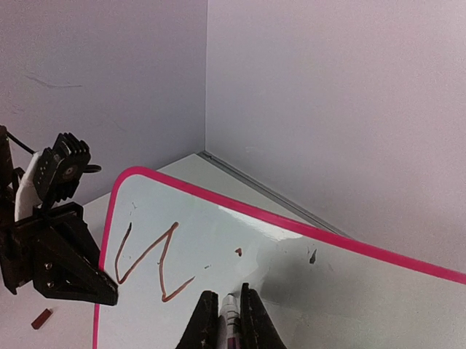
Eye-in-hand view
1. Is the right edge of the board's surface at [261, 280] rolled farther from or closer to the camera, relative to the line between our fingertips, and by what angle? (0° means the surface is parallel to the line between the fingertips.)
Closer by 20°
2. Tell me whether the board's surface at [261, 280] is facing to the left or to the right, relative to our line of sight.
Left
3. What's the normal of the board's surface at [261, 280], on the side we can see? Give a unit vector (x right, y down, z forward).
(-0.33, -0.07, -0.94)
